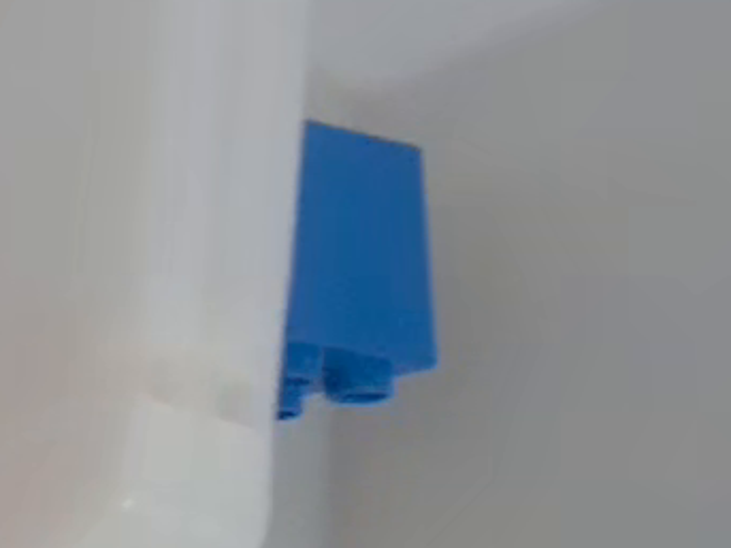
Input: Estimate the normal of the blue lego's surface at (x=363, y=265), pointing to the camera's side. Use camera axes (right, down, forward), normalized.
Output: (0.79, -0.23, -0.57)
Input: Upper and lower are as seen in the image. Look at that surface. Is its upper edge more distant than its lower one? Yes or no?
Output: yes
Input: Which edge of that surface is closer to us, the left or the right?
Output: left
